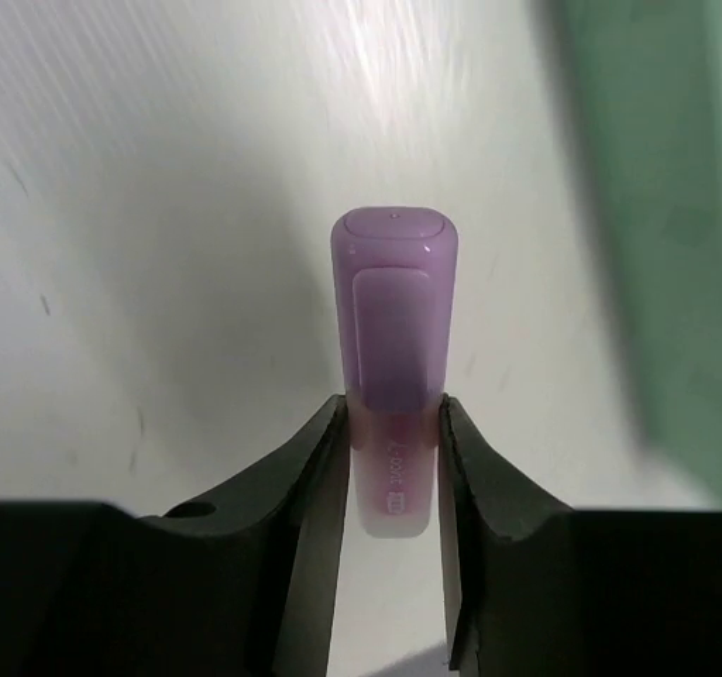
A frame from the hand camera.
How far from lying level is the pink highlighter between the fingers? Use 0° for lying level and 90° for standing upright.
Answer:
11 degrees
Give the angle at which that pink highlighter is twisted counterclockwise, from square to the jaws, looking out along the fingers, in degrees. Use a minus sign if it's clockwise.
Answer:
-1
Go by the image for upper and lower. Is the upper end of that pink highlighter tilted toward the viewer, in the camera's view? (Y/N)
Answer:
Y
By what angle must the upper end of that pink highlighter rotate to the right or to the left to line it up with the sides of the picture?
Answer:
0 degrees
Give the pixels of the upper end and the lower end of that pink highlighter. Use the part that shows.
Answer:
(391, 207) and (393, 536)
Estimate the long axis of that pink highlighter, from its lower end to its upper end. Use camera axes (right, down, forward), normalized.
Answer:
(-0.04, -0.80, -0.59)
